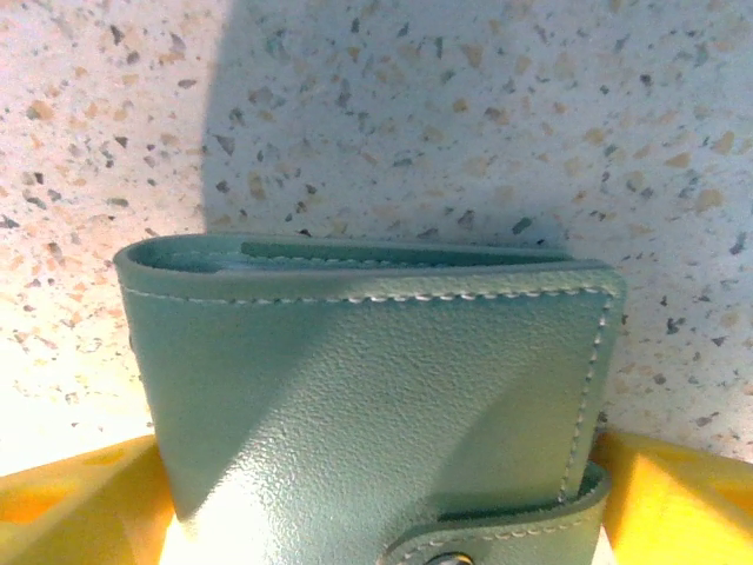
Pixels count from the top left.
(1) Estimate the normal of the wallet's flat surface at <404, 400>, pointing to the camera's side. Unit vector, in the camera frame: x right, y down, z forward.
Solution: x=0.07, y=0.37, z=-0.93
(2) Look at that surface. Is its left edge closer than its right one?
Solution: Yes.
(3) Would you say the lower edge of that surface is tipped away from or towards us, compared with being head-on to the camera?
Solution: Away from us.
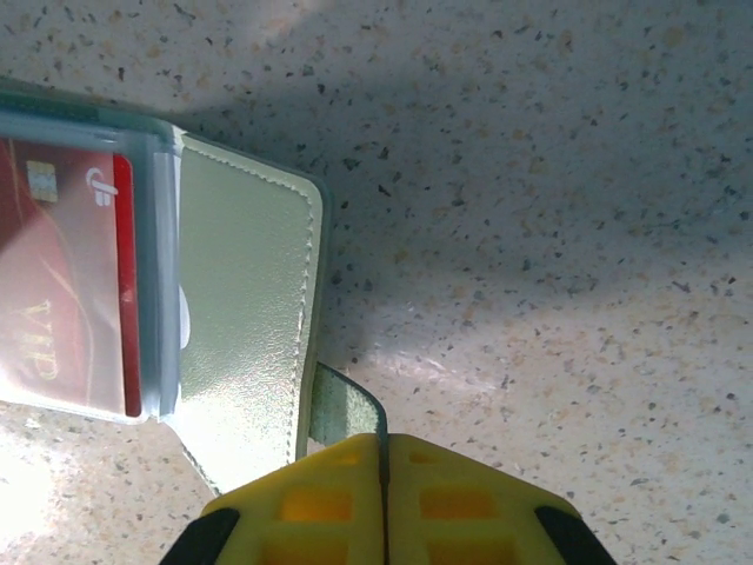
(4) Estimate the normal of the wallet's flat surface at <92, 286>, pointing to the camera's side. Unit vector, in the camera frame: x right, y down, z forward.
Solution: x=-0.10, y=0.32, z=-0.94
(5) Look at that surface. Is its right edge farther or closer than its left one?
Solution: Closer.
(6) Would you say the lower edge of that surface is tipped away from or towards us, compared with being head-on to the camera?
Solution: Away from us.
